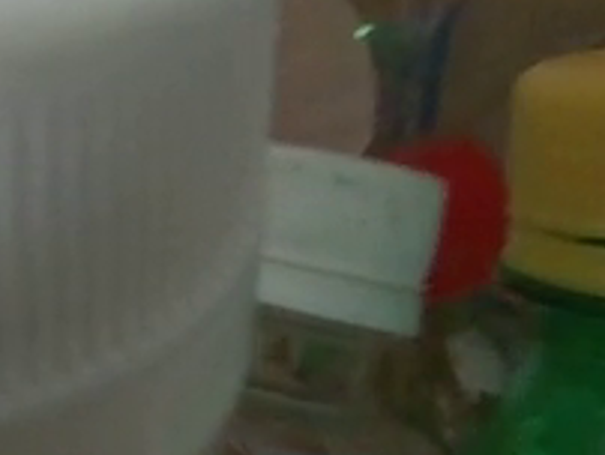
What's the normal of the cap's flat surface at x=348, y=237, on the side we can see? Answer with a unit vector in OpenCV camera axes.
[0.24, -0.23, -0.94]

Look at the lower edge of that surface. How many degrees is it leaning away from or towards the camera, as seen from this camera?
13 deg towards.

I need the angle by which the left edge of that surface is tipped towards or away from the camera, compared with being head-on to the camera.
16 deg towards.

